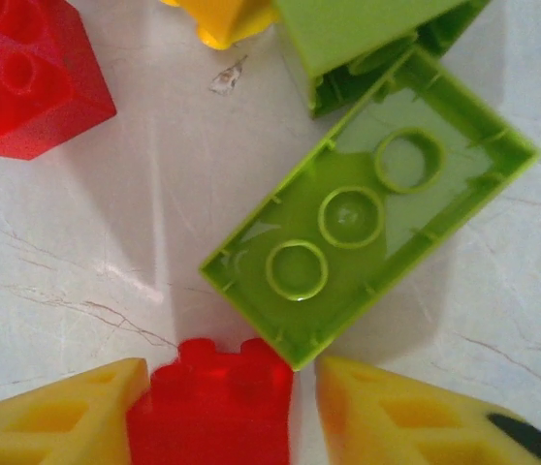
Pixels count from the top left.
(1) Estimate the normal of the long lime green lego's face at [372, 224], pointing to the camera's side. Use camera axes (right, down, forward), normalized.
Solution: x=-0.11, y=0.05, z=-0.99
